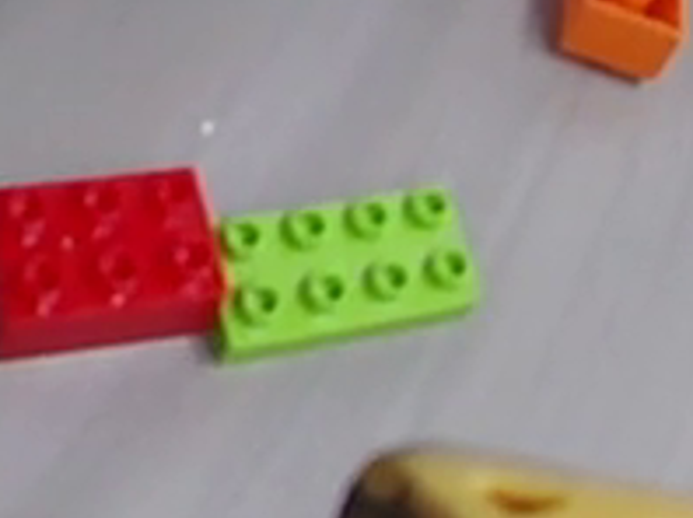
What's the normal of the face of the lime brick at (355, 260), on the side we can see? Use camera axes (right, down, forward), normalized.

x=0.34, y=-0.45, z=-0.82

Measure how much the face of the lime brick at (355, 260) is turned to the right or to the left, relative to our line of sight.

23 degrees right

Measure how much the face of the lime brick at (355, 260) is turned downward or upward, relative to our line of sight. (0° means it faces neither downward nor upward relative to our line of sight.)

29 degrees up

